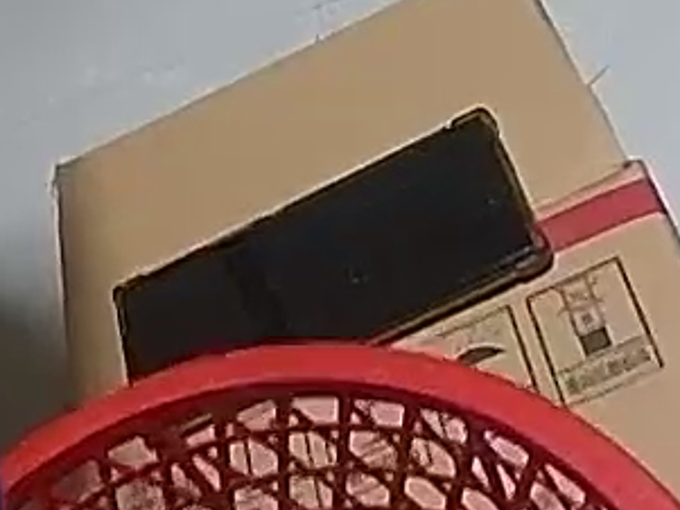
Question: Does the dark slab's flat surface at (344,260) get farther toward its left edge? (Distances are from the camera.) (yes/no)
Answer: Yes

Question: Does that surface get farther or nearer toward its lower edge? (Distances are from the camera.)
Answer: Nearer

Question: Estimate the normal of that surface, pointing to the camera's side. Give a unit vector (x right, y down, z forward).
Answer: [-0.41, -0.53, -0.74]

